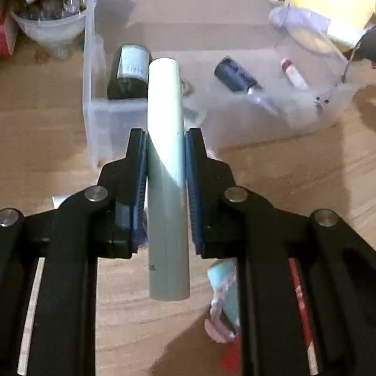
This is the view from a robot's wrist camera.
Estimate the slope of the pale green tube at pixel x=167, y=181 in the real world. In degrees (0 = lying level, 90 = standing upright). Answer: 15 degrees.
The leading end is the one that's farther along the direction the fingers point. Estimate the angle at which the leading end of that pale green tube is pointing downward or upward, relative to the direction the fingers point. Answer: Up by 39 degrees.
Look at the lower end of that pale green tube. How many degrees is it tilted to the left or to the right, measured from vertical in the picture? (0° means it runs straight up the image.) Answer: Right by 1 degree.
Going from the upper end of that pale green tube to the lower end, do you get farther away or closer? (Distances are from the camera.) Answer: Closer.
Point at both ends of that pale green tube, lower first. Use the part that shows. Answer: x=169, y=301 and x=164, y=58
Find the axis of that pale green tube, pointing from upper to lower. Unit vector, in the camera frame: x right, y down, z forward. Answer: (0.05, 0.98, -0.19)
